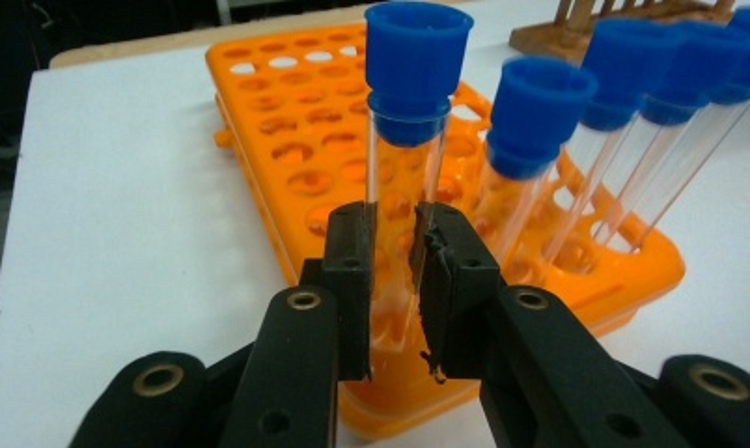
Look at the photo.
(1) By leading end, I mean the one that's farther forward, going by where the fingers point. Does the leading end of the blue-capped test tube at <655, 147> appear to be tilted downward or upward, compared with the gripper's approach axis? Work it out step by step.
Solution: Ends: lower <601, 245>; upper <724, 24>
Axis, upper to lower (right, down, forward): (0.10, 0.64, 0.76)
Fingers: (-0.05, -0.30, 0.95)
Result: down
